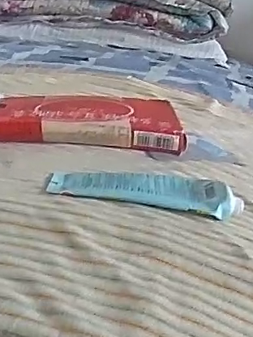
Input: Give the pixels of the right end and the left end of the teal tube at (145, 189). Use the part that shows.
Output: (243, 204) and (46, 183)
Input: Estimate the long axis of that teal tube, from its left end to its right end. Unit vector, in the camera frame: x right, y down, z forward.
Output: (1.00, 0.02, -0.04)
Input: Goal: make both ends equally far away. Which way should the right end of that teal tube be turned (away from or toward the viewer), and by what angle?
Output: 0 deg
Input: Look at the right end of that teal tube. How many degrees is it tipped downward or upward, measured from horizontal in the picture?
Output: down by 6 deg
